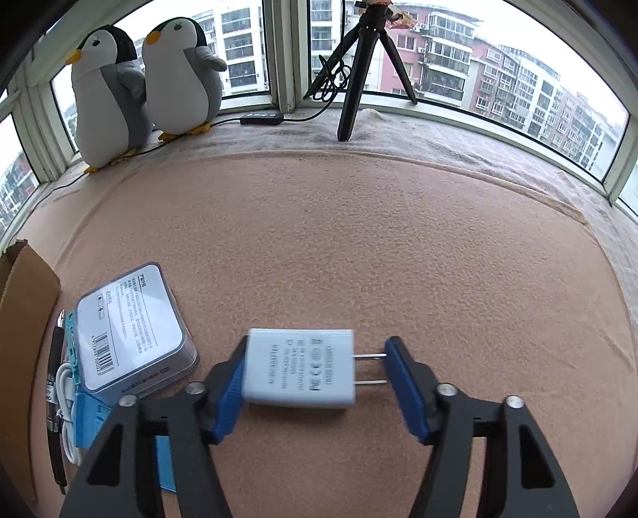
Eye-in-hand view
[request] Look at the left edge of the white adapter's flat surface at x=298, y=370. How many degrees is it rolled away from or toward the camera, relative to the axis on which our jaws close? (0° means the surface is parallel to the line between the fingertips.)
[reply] 3 degrees away from the camera
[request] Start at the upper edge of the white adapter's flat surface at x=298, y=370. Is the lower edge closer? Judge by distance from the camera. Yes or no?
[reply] yes
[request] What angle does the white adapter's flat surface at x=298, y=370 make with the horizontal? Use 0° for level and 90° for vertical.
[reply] 2 degrees
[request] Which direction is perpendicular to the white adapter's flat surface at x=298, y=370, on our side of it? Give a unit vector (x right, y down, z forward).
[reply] (-0.05, -0.63, -0.77)
